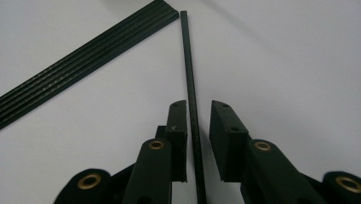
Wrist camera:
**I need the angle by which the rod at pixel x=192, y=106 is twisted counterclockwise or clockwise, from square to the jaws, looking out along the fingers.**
5° CCW

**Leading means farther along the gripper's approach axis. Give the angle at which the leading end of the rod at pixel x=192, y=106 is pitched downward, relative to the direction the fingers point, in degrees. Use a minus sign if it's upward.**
-46

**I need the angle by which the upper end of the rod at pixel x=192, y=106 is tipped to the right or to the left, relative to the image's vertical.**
6° left

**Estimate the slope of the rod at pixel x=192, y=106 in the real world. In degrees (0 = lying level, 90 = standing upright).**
0°

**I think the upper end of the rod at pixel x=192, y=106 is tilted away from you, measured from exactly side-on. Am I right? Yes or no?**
yes

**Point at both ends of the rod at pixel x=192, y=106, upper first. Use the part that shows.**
x=182, y=11 and x=202, y=203

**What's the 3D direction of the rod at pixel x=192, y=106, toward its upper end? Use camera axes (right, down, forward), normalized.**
x=-0.06, y=-0.89, z=0.44

